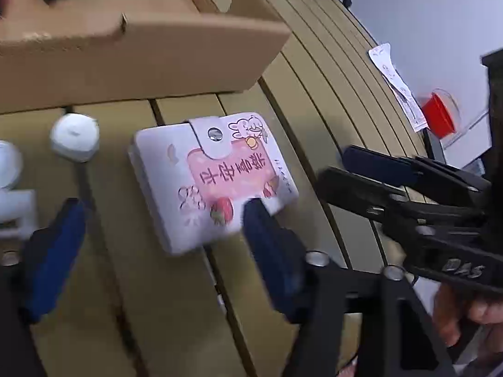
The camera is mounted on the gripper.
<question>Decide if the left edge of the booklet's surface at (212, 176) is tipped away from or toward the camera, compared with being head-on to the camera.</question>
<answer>Toward.</answer>
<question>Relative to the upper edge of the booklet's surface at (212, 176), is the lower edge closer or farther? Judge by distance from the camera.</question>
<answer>Closer.</answer>
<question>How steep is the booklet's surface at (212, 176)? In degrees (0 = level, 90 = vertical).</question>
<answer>5 deg.</answer>
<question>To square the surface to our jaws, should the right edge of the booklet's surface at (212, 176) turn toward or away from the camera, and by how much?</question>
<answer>Turn it toward the camera by 19 deg.</answer>
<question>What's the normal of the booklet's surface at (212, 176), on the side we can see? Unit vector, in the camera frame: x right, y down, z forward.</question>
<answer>[0.58, -0.28, -0.76]</answer>
